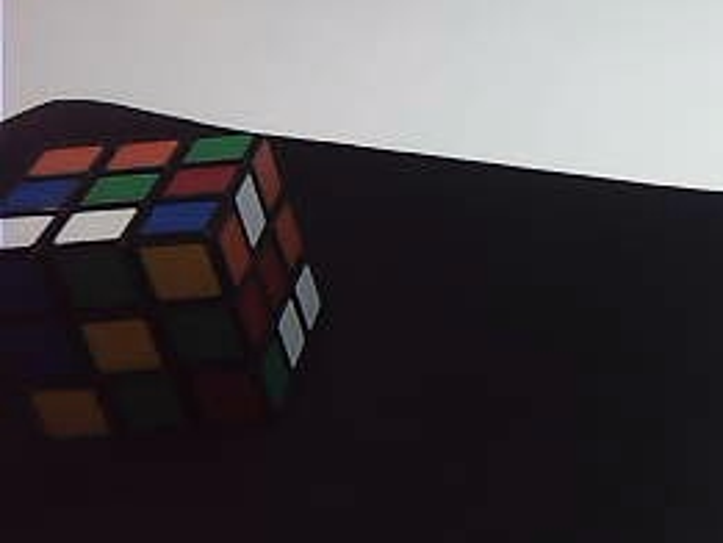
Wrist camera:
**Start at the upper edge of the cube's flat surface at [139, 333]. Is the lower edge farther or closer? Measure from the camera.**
Farther

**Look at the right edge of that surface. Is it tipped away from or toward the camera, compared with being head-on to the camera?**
Toward

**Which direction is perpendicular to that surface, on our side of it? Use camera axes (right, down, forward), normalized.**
(-0.15, 0.53, -0.84)

